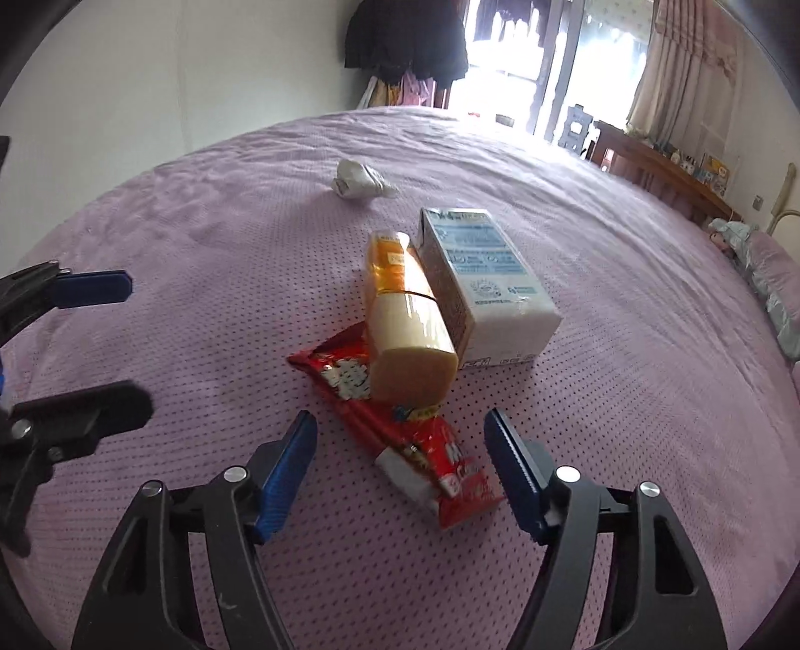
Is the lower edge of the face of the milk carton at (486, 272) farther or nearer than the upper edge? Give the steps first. Normal (right, down, forward): x=0.08, y=-0.69, z=-0.72
Result: Nearer.
